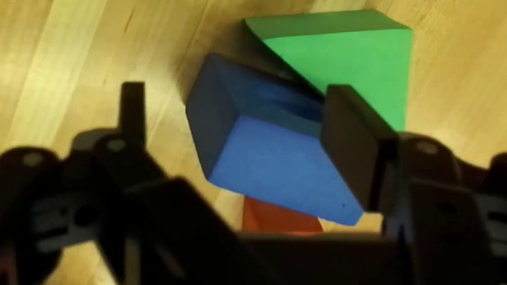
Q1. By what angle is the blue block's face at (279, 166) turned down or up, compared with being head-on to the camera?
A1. 33 degrees down

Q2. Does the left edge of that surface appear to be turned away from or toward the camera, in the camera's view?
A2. toward

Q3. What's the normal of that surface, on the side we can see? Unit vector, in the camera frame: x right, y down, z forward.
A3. [0.22, 0.50, -0.84]

